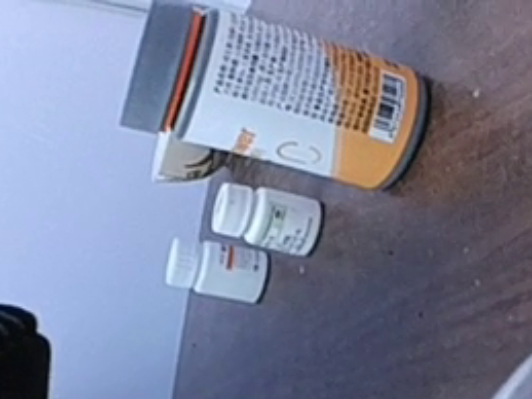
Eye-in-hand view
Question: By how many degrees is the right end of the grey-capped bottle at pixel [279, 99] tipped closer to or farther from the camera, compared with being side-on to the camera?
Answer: farther by 12°

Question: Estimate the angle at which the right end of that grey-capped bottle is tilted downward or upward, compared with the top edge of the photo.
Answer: down by 16°

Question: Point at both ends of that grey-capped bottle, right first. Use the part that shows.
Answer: [420, 145] and [134, 62]

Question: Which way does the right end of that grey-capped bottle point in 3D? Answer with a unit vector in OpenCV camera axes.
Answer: (0.94, 0.25, 0.21)

